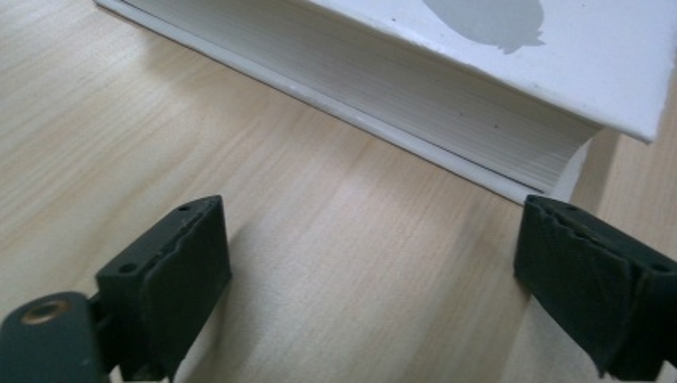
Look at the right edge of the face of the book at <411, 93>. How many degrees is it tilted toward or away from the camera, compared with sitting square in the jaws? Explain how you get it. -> Normal (right, down, forward): [-0.48, 0.75, -0.45]
Line between the fingertips: [1.00, 0.00, 0.00]
Result: 29 deg toward.
